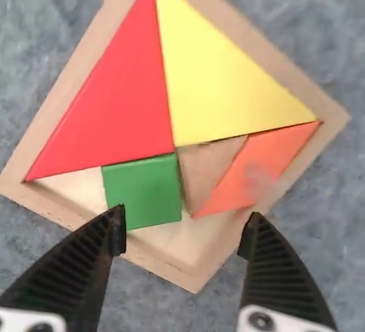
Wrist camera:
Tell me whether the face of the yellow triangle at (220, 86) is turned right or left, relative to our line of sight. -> Right
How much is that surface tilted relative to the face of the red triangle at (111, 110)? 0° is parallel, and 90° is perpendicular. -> 1°
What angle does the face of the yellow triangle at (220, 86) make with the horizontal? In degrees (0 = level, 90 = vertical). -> 1°
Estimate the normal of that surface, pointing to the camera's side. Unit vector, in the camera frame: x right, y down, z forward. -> [0.27, 0.31, -0.91]
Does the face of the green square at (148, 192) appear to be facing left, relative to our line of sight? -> No
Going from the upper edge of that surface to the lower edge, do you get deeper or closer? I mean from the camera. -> Deeper
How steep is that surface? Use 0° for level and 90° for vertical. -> 1°
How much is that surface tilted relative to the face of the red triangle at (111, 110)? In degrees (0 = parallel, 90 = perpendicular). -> 1°
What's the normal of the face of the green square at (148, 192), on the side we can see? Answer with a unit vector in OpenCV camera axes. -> [0.25, 0.31, -0.92]
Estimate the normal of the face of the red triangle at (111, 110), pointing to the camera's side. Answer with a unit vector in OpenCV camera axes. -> [0.26, 0.32, -0.91]
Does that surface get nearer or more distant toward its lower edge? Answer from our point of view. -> More distant
